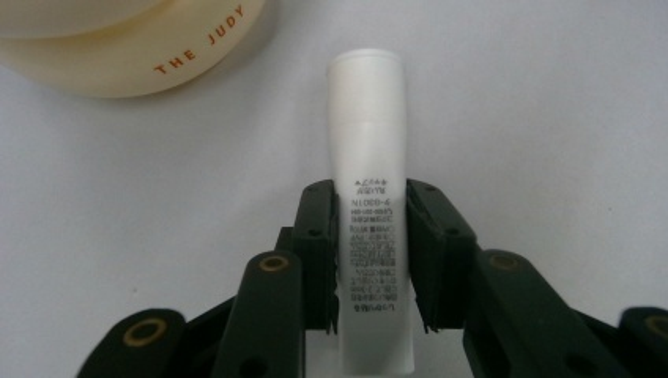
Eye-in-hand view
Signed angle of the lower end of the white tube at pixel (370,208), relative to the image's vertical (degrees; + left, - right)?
-4
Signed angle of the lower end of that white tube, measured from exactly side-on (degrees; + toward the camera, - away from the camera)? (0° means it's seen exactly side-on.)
4
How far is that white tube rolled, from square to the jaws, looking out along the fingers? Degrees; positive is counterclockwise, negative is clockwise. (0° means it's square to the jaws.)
3
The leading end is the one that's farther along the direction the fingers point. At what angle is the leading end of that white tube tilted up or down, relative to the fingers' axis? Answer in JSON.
{"direction": "up", "degrees": 66}
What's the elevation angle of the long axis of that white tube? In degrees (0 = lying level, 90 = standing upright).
2°
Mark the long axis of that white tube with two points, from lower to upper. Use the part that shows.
(381,374) and (360,50)
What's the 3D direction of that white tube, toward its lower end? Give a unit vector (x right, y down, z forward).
x=0.05, y=0.99, z=-0.12
